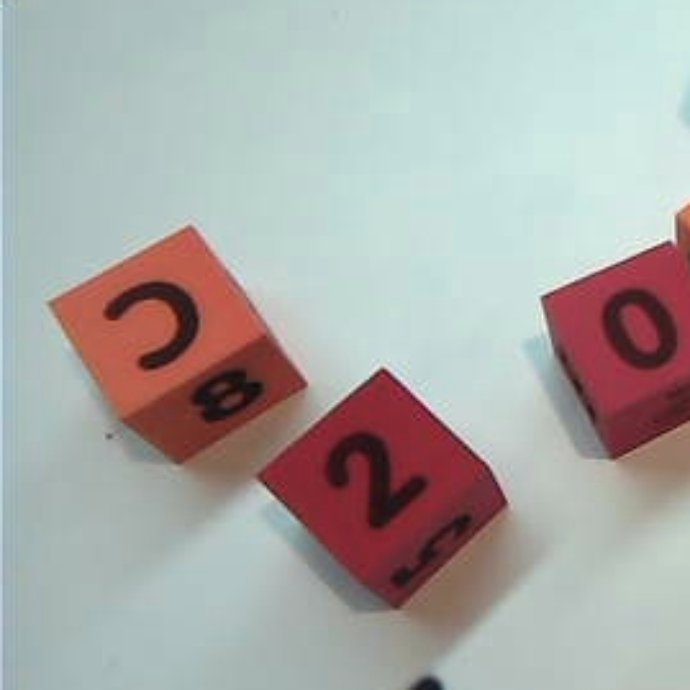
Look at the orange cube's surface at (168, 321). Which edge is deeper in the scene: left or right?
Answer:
left
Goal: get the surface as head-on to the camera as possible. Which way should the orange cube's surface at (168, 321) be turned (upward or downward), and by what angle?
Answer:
turn it 24 degrees down
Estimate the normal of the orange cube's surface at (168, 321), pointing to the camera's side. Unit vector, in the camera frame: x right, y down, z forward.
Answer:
(-0.22, -0.36, -0.90)
